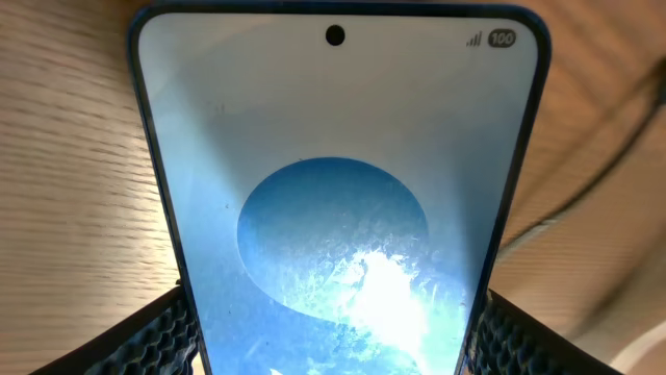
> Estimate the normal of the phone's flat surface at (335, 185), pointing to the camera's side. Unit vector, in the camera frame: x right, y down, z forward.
(-0.04, 0.41, -0.91)
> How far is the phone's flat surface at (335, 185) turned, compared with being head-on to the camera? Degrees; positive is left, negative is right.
2
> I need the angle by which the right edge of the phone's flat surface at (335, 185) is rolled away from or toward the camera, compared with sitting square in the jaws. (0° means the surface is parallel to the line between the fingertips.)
toward the camera by 2°
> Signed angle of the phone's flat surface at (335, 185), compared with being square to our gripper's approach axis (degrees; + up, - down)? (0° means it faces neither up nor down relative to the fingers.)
2
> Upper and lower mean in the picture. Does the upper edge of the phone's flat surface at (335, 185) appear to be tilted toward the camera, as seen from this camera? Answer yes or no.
yes
